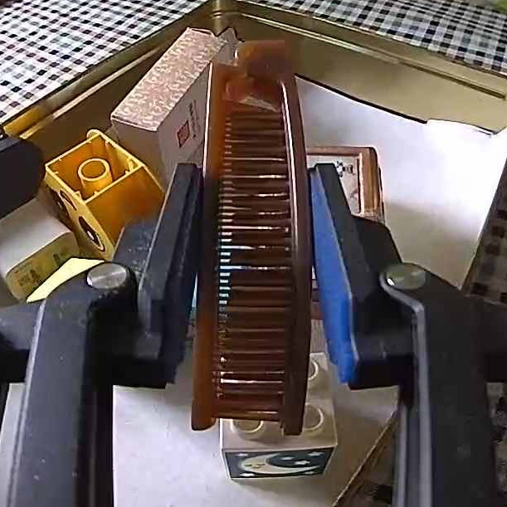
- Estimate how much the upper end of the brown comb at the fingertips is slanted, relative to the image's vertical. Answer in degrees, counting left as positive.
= 0
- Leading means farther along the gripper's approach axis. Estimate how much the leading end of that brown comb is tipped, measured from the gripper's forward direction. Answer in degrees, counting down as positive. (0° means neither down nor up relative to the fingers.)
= -40
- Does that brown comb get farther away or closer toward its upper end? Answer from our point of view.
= Farther away.
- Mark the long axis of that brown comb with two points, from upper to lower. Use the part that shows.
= x=253, y=41 and x=252, y=433
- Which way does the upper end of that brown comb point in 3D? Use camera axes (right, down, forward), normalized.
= x=0.00, y=-0.98, z=0.21
